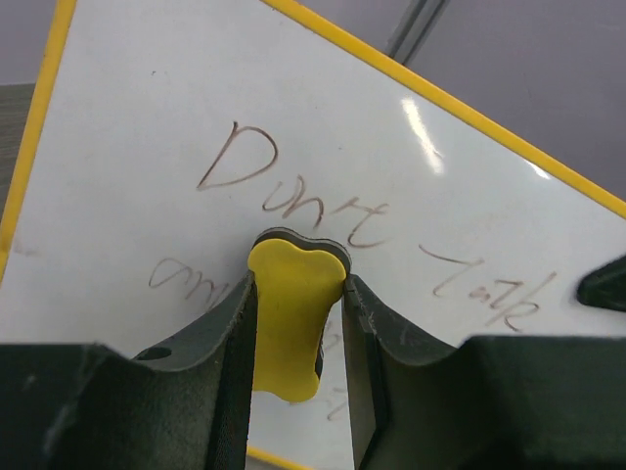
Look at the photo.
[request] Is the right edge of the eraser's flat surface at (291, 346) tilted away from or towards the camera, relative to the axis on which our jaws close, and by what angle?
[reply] 0°
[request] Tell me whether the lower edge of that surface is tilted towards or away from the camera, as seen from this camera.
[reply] away
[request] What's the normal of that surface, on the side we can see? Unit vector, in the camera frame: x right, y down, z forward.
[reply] [0.01, 0.35, -0.94]
